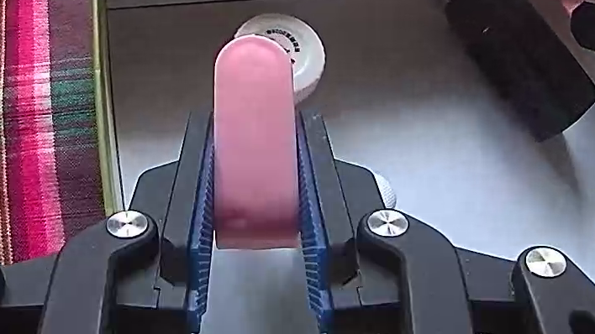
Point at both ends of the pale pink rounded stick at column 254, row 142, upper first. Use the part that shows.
column 253, row 35 and column 256, row 248

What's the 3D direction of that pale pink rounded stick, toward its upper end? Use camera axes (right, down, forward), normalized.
[-0.03, -1.00, 0.00]

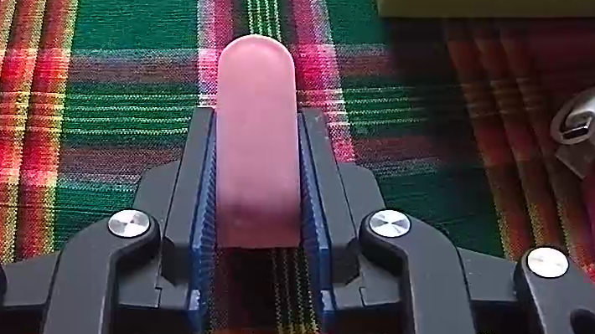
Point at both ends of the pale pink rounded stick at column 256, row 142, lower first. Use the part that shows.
column 257, row 249 and column 256, row 35

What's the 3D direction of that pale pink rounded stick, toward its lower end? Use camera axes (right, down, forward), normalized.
[0.02, 0.99, -0.12]

